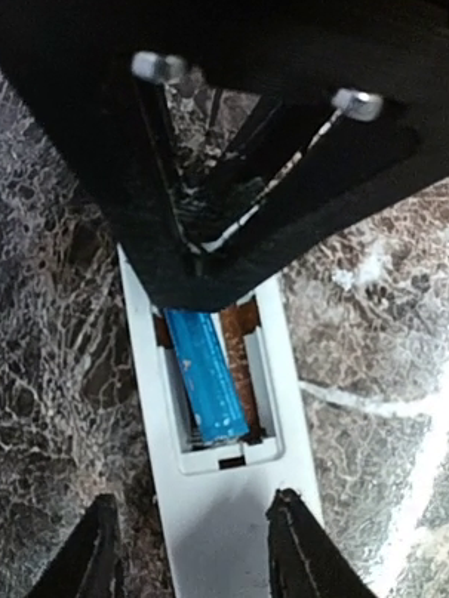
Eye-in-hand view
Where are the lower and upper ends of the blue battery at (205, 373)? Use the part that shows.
(226, 442) and (184, 304)

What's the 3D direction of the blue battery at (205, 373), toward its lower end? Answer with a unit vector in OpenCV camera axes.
(0.30, 0.91, -0.27)

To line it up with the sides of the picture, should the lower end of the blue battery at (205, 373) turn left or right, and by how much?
Turn it 17° left

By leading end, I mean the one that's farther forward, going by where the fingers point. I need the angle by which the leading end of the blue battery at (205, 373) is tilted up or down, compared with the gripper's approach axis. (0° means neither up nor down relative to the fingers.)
43° up

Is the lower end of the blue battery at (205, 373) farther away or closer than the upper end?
Closer

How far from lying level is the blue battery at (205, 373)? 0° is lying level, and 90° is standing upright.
5°

